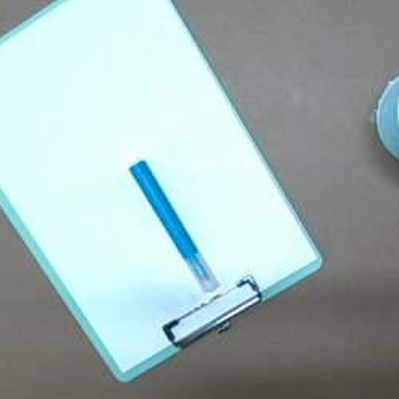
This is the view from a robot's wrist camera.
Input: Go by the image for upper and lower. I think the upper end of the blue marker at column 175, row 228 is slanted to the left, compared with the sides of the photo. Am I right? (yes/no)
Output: Yes.
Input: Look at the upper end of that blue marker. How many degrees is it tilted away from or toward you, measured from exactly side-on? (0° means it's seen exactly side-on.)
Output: Toward by 5 degrees.
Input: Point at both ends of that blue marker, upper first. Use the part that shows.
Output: column 135, row 163 and column 213, row 290
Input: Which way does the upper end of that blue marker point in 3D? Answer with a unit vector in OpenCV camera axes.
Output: (-0.51, -0.86, -0.07)
